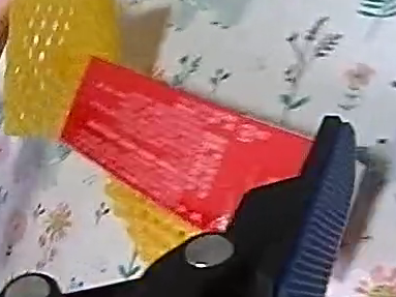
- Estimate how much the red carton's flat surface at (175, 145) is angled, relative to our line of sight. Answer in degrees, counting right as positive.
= -49
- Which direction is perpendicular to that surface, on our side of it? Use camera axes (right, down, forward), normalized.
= (-0.70, -0.25, -0.67)
